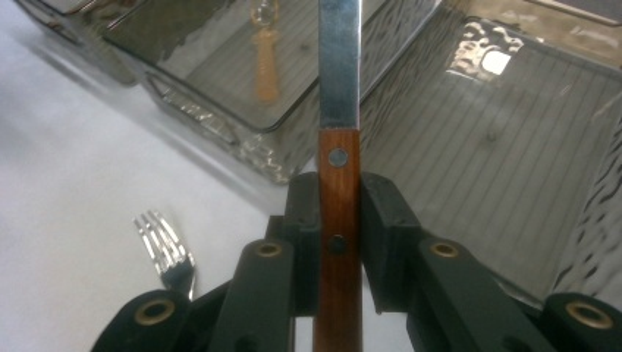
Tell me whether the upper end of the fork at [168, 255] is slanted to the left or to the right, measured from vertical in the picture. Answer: to the left
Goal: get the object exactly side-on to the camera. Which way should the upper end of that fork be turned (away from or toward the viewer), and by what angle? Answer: turn it 30 degrees toward the viewer
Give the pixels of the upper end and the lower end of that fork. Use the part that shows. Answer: [145, 212] and [192, 299]
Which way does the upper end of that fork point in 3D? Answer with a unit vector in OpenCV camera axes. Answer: x=-0.62, y=-0.66, z=0.44
